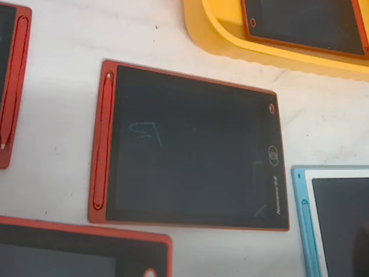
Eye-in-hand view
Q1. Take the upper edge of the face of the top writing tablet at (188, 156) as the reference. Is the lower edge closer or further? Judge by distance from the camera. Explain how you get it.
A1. Normal (right, down, forward): [0.45, -0.16, -0.88]
Result: Closer

